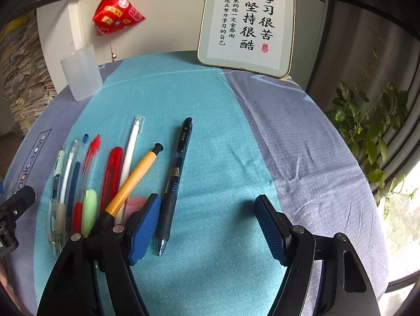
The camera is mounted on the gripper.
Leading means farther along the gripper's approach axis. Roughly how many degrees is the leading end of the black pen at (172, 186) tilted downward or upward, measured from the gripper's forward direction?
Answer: up by 35°
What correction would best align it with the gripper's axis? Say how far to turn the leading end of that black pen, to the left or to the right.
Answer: turn it left by 6°
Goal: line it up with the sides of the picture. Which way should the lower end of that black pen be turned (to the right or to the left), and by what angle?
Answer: turn it right by 13°
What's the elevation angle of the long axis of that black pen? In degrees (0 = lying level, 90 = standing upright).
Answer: 1°
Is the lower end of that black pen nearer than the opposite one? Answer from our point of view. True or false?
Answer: true
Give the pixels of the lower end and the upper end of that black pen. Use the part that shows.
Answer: (158, 255) and (190, 117)
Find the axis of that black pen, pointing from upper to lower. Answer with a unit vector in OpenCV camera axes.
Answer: x=-0.08, y=0.78, z=-0.62
